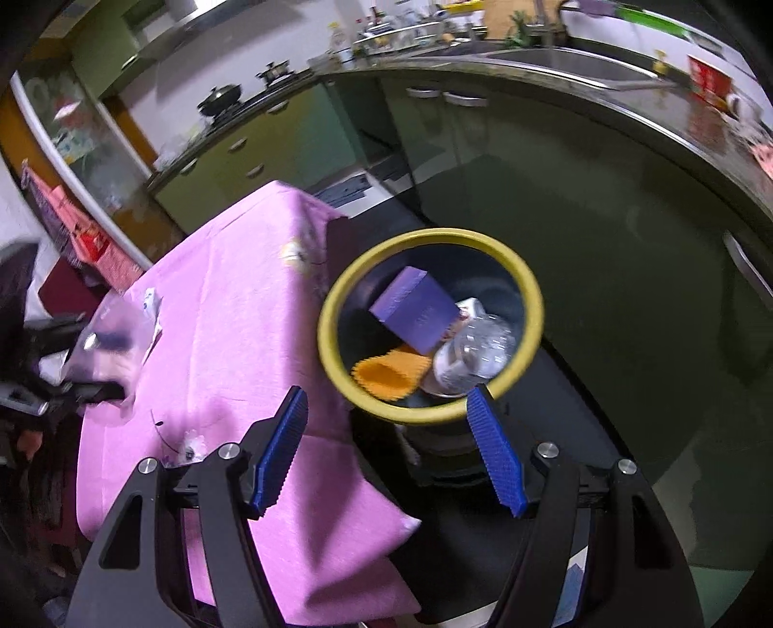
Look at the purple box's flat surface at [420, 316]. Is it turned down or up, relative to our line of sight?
down
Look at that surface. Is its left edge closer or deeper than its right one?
closer
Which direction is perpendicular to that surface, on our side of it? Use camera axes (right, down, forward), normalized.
(0.34, 0.23, -0.91)
